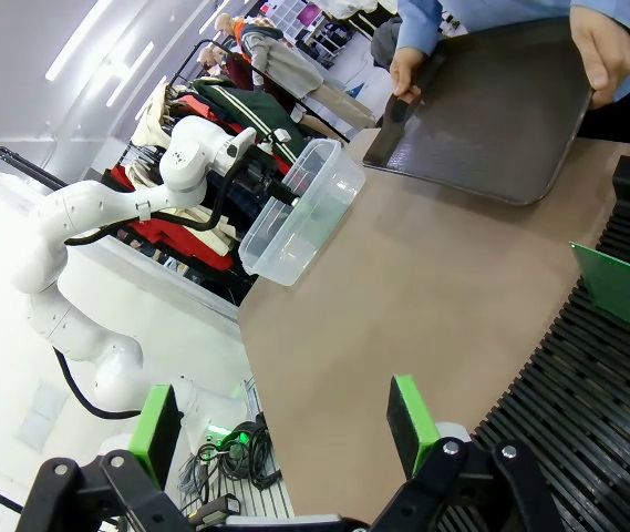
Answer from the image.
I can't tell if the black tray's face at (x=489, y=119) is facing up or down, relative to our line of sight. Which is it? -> Up.
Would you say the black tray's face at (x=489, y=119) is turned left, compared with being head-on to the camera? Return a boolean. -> True
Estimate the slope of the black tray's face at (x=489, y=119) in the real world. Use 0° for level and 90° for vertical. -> 5 deg.
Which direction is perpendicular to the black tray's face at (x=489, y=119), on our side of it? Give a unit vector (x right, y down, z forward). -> [-0.79, -0.43, -0.43]
